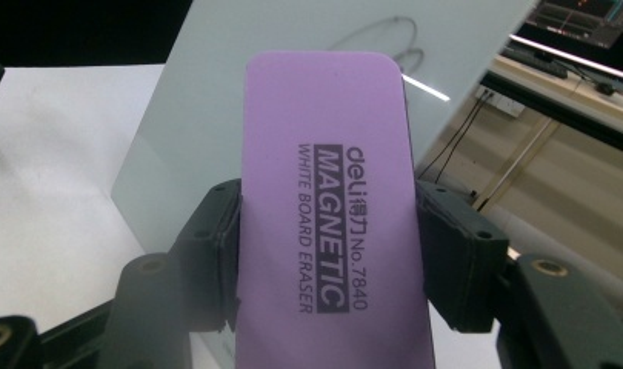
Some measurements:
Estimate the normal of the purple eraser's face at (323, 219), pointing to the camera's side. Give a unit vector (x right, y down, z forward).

[0.02, -0.20, -0.98]

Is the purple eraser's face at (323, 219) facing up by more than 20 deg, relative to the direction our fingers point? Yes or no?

yes

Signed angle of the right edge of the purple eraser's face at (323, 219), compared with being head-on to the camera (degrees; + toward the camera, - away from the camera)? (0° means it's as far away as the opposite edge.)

-3

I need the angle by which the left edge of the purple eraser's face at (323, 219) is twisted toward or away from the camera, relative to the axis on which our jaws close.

2 deg away from the camera

